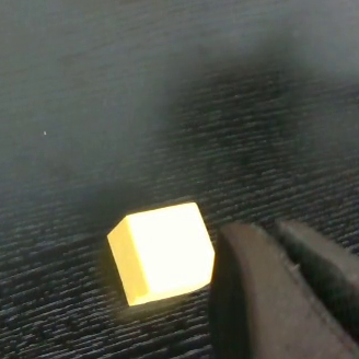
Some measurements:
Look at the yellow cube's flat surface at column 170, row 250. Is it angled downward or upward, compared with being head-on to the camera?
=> upward
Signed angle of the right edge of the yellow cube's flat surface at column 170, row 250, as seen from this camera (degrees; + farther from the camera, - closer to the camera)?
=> 20
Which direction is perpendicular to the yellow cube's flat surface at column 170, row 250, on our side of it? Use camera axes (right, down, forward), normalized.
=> (0.34, -0.33, -0.88)
